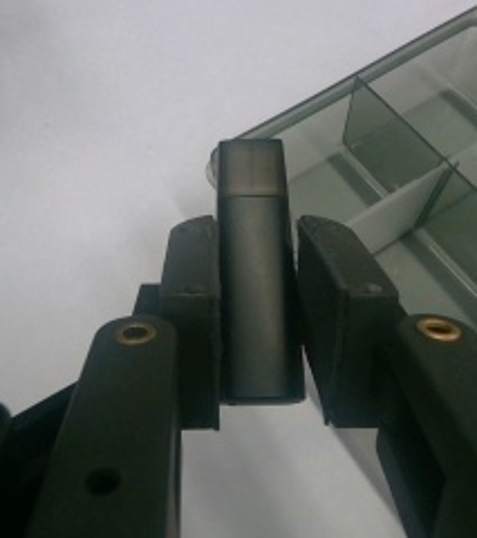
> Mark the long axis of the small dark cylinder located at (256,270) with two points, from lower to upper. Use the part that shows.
(267,403) and (244,138)
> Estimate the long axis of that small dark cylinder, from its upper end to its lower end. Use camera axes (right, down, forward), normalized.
(0.07, 0.93, -0.36)
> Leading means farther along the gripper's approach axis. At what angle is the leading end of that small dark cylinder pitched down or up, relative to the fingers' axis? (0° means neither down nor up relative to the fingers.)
up by 50 deg
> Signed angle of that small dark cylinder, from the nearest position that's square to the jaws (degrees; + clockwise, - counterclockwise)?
-4
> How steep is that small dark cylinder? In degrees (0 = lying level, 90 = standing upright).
3 deg
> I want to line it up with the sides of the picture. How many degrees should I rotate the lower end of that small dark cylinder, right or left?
turn it left by 5 deg
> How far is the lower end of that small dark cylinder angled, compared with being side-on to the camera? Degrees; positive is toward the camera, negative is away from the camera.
23
